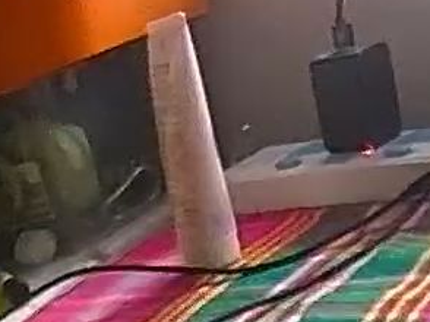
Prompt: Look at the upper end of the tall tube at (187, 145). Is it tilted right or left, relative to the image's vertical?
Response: left

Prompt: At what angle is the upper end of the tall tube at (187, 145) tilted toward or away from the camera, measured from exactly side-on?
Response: toward the camera by 7 degrees

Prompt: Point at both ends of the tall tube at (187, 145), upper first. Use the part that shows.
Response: (167, 18) and (213, 271)

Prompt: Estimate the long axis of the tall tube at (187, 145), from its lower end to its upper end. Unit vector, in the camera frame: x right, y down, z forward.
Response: [-0.22, -0.96, -0.14]

